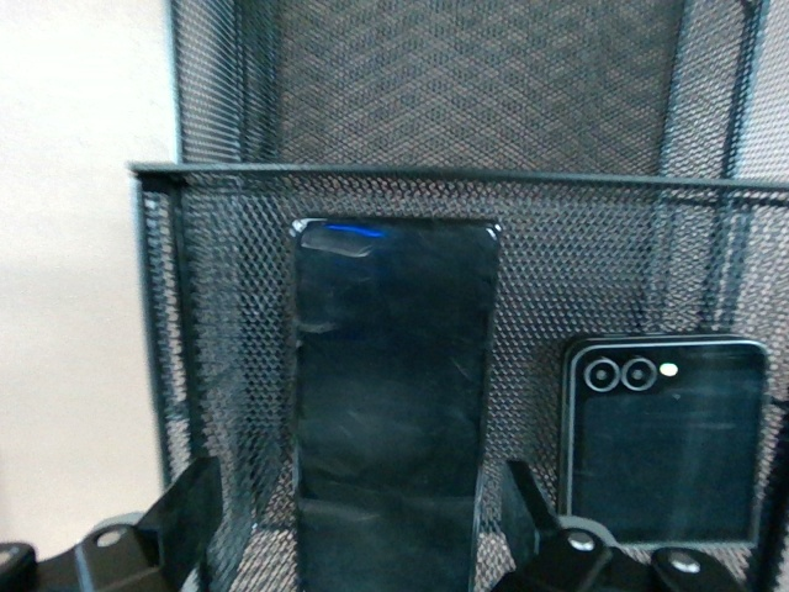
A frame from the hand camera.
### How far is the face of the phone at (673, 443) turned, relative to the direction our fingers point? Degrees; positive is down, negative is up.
4

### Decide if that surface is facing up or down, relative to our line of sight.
down

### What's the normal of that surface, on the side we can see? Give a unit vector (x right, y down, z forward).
(0.00, 0.18, -0.98)

